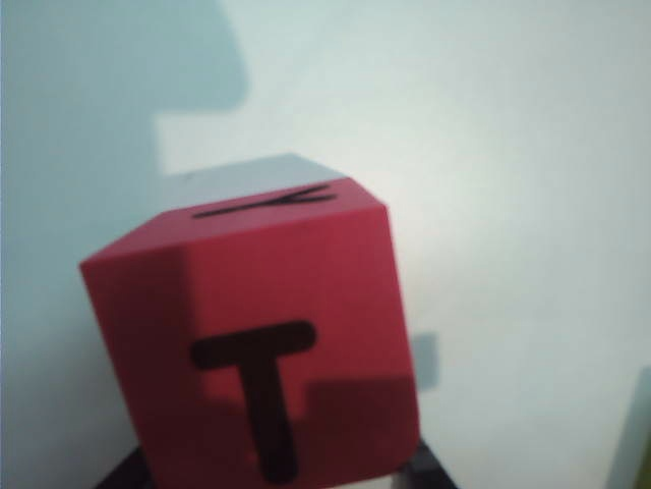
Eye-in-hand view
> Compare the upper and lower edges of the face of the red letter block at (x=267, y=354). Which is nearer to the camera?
the upper edge
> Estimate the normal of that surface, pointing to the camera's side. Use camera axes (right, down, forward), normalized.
[0.11, 0.26, -0.96]
